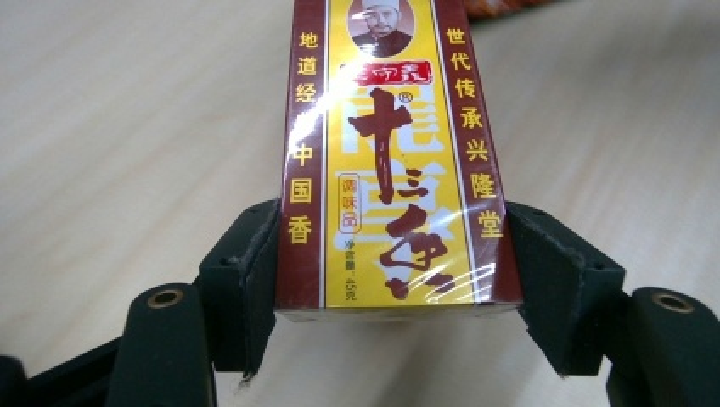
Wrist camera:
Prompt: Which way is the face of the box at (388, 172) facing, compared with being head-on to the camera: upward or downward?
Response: Up

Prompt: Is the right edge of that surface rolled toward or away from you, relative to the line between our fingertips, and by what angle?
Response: 1 degree toward

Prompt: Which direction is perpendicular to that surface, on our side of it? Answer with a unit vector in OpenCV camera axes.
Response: (-0.02, -0.39, -0.92)

